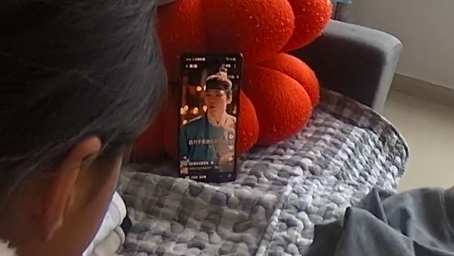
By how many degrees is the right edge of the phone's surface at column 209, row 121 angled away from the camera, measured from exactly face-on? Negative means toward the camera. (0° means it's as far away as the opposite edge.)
3
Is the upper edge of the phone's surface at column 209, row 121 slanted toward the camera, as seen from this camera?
yes
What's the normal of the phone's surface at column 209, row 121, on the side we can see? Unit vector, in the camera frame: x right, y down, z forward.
x=0.09, y=0.19, z=-0.98
